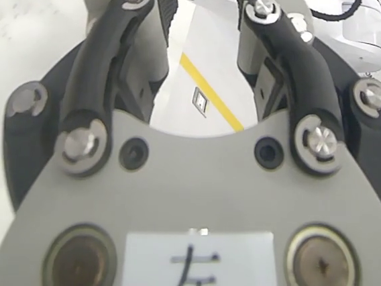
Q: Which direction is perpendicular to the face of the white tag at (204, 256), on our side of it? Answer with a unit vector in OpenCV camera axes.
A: (-0.05, -0.31, -0.95)
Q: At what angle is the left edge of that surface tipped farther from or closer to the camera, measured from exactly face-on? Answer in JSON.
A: {"direction": "farther", "degrees": 1}
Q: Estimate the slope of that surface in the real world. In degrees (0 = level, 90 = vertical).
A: 57 degrees
